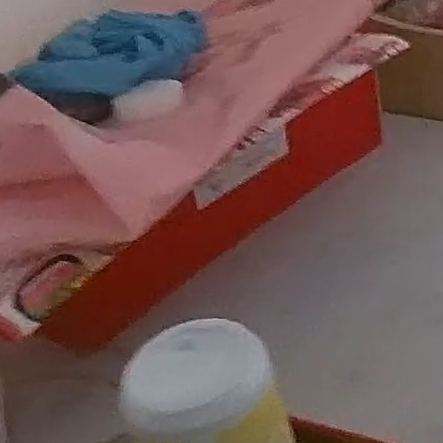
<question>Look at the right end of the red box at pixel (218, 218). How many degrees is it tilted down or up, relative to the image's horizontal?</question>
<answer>up by 37°</answer>
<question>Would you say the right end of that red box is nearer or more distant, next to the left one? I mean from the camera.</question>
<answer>more distant</answer>
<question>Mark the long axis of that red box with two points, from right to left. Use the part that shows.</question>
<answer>(393, 99) and (56, 352)</answer>
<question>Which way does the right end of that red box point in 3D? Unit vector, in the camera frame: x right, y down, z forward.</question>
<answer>[0.69, -0.52, 0.50]</answer>
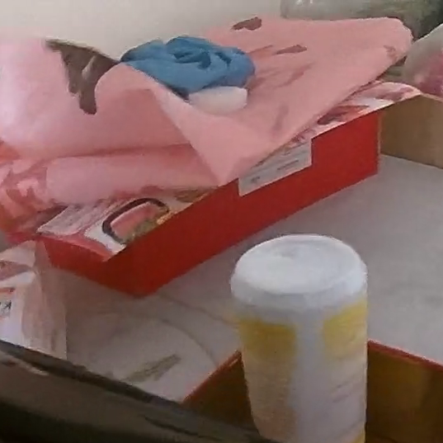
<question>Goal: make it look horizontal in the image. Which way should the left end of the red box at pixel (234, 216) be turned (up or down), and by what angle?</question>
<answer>turn it up by 28°</answer>
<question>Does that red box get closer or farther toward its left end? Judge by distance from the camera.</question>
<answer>closer</answer>
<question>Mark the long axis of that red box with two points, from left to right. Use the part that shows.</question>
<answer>(80, 307) and (396, 143)</answer>
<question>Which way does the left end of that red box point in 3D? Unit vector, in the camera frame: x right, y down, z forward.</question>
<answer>[-0.74, 0.40, -0.54]</answer>
